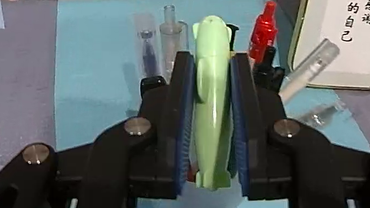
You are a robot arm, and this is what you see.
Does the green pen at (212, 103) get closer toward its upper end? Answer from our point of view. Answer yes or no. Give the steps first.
Ends: upper (214, 15); lower (211, 189)
Axis, lower to upper (right, down, forward): x=0.05, y=-0.98, z=0.22
Result: No.
